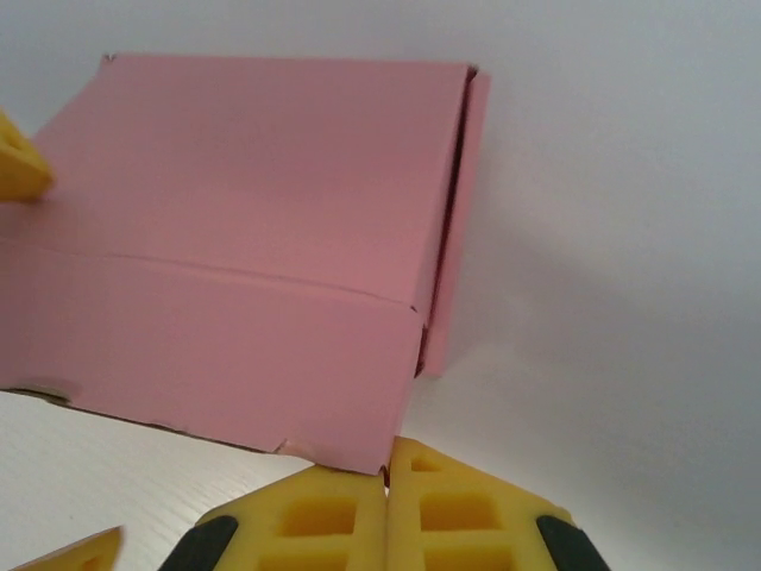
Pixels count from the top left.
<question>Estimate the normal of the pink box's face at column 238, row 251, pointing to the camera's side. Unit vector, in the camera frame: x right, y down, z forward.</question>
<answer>x=-0.09, y=-0.56, z=-0.82</answer>
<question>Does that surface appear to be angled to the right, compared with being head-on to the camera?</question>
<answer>no</answer>
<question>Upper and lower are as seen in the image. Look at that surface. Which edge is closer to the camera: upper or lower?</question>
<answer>the lower edge</answer>
